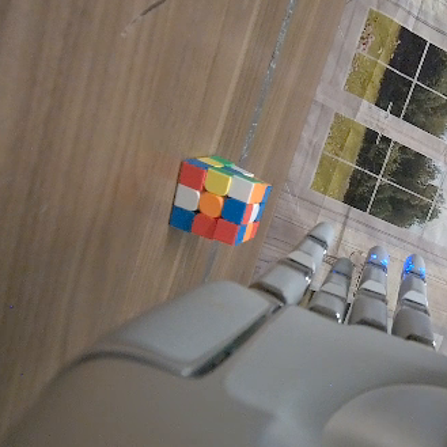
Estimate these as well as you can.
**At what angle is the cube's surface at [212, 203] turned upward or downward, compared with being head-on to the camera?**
downward by 9°

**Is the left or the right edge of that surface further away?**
the left edge

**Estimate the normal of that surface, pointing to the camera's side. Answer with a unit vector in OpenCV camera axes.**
[-0.38, 0.19, -0.91]

